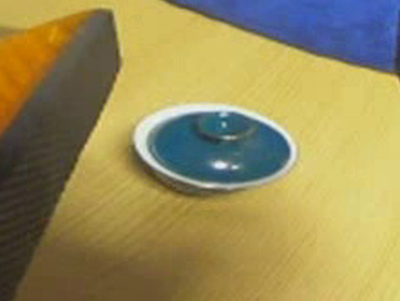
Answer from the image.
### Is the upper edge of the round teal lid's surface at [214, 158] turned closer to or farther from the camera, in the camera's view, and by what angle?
36 deg farther

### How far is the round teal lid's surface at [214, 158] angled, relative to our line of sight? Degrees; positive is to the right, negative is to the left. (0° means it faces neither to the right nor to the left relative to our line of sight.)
-3

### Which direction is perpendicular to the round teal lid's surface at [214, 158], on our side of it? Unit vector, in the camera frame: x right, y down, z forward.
(-0.06, -0.60, -0.80)

